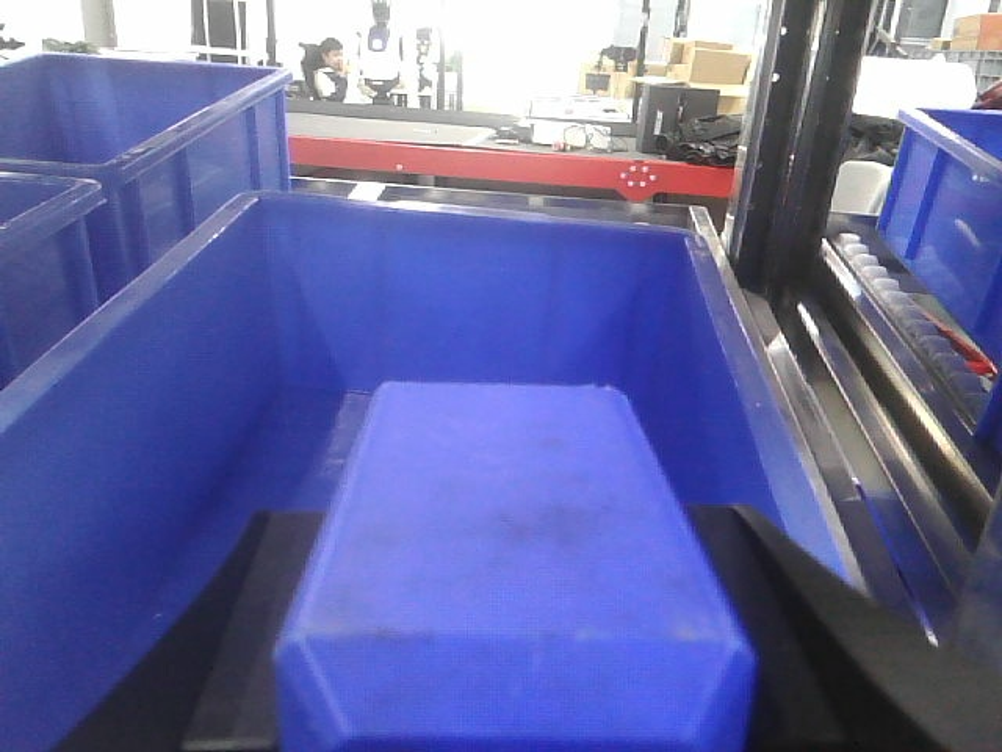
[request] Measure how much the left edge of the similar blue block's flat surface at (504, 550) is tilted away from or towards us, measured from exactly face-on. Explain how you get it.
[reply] Normal (right, down, forward): x=0.04, y=-0.91, z=-0.41
Result: towards us by 4 deg
